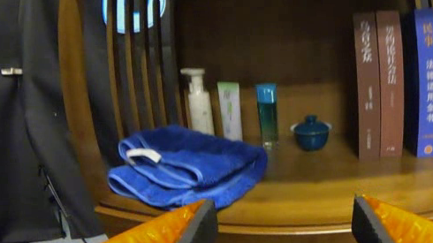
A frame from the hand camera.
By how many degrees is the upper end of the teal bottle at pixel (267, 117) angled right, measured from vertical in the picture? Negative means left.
-5
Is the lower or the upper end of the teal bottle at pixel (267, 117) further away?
lower
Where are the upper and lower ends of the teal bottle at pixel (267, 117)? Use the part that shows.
(264, 83) and (270, 150)
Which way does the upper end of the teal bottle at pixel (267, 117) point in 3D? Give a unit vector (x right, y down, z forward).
x=-0.14, y=-0.90, z=-0.41
